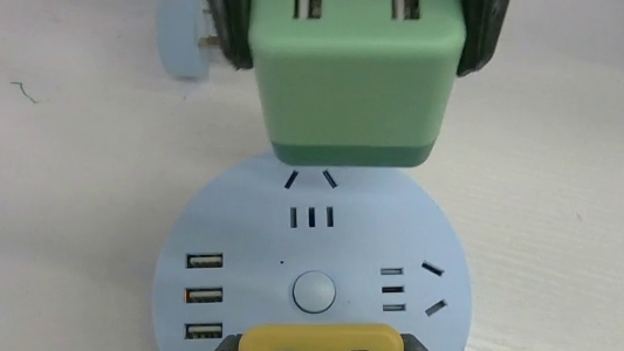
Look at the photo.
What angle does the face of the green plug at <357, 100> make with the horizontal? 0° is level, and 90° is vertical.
86°
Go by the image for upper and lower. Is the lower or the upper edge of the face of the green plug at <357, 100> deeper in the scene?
lower
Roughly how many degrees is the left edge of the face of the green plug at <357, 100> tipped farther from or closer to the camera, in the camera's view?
0°
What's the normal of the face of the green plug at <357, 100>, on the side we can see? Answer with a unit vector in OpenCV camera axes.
[-0.05, 0.83, -0.56]
